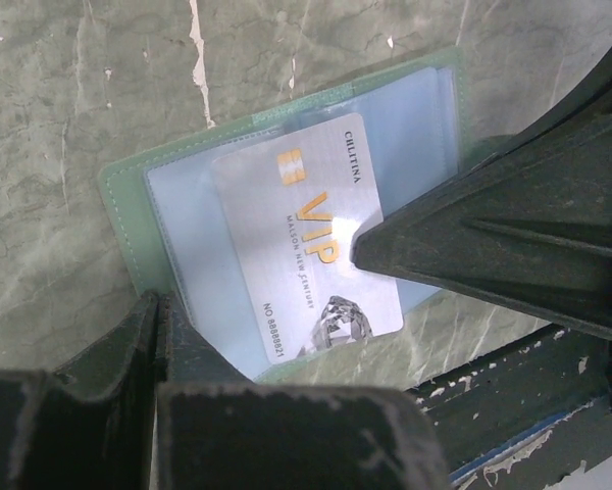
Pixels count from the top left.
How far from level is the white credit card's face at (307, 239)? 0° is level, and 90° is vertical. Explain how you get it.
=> Normal (right, down, forward): (0.49, 0.21, -0.85)
Up: (0.62, 0.19, -0.76)
Result: 9°.
